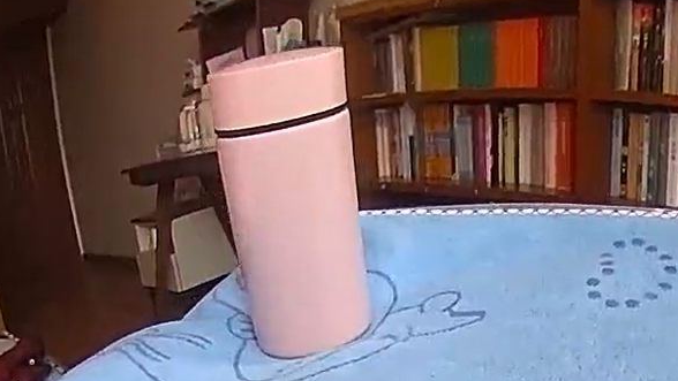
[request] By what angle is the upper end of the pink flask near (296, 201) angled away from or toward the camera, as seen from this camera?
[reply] 18° toward the camera.
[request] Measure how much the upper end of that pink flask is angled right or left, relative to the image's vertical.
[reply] 7° left.
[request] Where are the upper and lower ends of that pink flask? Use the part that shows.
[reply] (280, 52) and (319, 352)
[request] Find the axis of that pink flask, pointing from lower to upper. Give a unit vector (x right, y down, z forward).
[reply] (-0.12, -0.95, -0.29)
